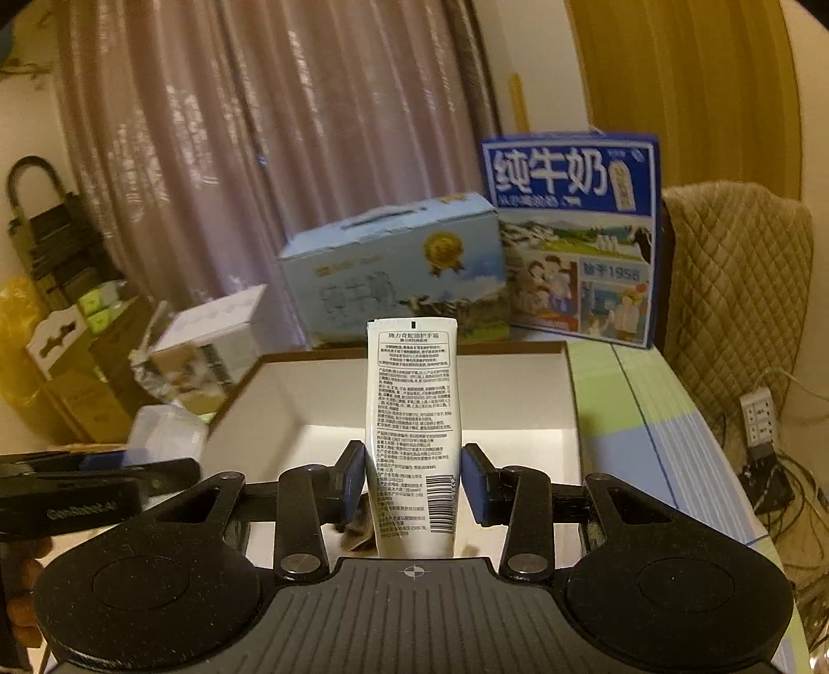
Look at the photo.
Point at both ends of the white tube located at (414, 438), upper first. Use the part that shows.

(417, 317) and (412, 558)

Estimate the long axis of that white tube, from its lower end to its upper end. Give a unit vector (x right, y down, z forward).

[0.02, -0.96, 0.27]

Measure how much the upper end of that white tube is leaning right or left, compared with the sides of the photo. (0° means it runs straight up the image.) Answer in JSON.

{"direction": "right", "degrees": 1}

